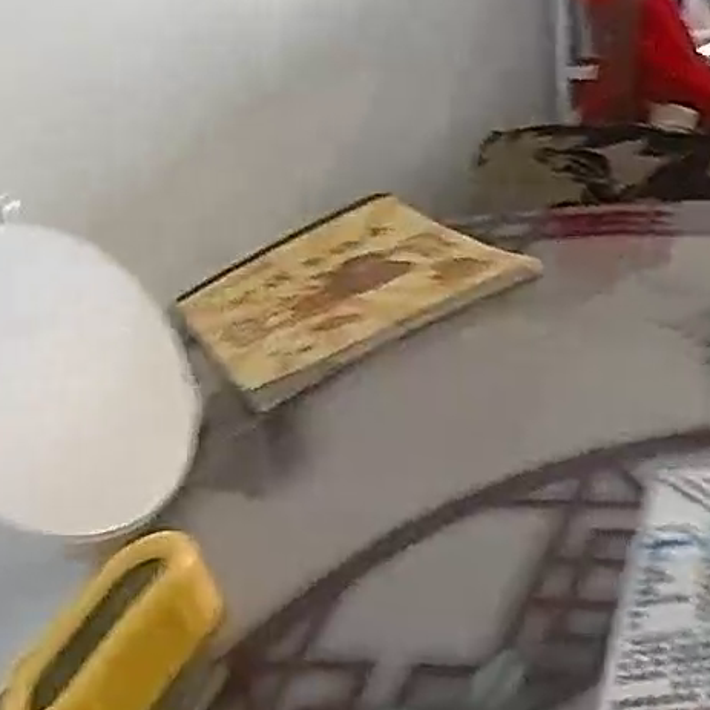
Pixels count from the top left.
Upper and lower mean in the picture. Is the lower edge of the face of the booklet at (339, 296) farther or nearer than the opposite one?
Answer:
nearer
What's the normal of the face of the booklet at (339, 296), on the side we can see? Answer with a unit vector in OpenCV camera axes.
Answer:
[-0.28, -0.87, -0.40]
